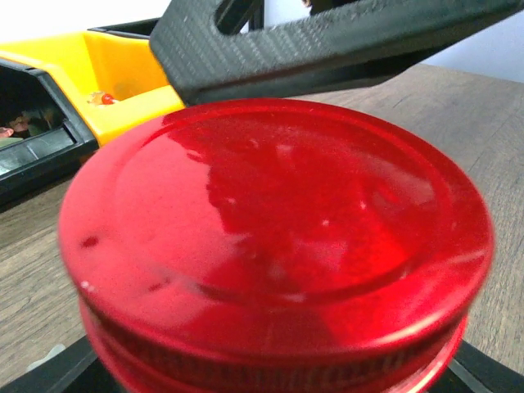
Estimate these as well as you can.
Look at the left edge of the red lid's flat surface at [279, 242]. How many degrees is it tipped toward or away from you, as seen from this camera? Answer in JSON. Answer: {"direction": "toward", "degrees": 7}
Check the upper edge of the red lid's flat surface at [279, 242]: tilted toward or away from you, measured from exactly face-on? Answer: Away
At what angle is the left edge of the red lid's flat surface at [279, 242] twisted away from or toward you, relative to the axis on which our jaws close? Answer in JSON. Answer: {"direction": "toward", "degrees": 4}
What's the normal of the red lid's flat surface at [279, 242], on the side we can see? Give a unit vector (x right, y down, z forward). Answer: (0.05, -0.71, -0.71)
